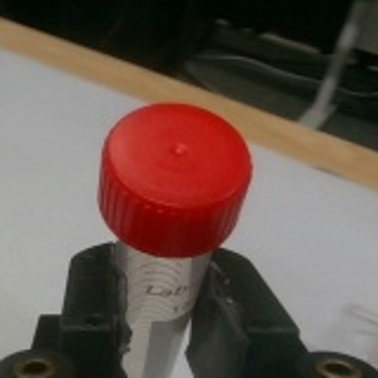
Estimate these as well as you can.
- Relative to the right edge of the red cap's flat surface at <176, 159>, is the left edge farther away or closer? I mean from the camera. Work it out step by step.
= Normal (right, down, forward): [0.16, -0.62, -0.77]
Result: closer
